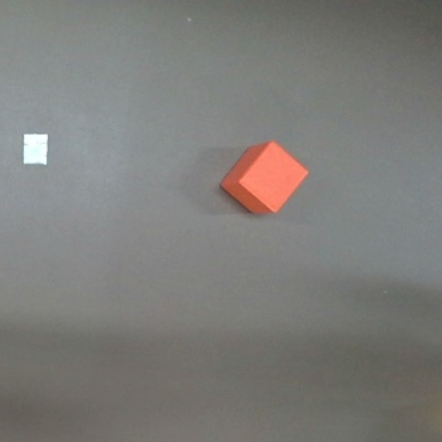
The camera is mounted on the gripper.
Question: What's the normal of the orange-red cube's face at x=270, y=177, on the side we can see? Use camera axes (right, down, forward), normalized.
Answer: x=0.36, y=0.02, z=-0.93

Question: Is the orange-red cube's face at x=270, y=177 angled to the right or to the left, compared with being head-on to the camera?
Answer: right

